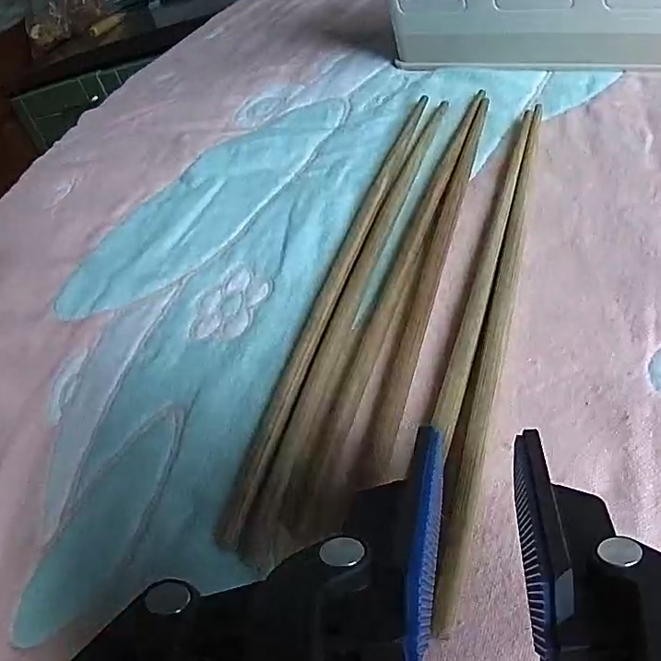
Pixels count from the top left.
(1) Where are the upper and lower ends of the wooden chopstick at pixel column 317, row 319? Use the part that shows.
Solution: column 425, row 97 and column 225, row 547
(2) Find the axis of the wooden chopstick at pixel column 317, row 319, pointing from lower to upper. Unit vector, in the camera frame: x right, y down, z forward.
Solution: x=0.33, y=-0.78, z=0.53
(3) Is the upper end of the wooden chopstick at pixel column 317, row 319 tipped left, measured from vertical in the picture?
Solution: no
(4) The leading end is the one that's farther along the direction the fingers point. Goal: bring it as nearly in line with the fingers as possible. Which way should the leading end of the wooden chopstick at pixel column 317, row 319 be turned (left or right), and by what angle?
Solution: turn it 13 deg left
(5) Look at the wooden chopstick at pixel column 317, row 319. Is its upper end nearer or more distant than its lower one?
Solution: more distant
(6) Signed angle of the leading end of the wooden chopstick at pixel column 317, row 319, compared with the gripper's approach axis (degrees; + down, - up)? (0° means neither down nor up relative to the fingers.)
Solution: -35
